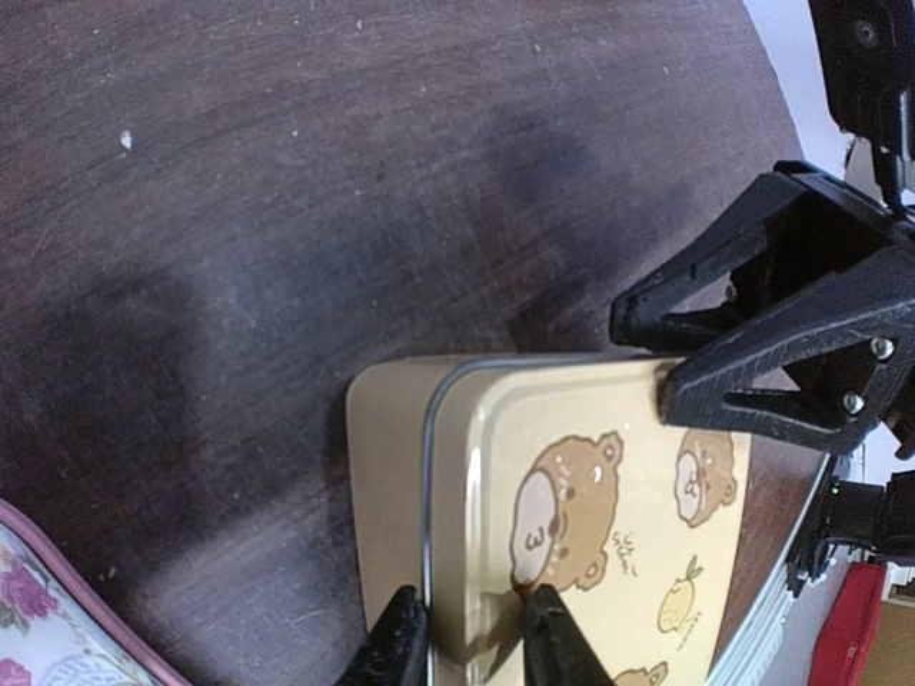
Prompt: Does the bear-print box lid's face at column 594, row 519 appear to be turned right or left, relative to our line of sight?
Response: Right.

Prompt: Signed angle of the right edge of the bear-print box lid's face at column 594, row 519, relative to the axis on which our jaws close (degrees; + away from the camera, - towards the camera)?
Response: 34

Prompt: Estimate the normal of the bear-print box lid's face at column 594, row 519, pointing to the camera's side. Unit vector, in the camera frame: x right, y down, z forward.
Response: (0.53, 0.04, -0.84)

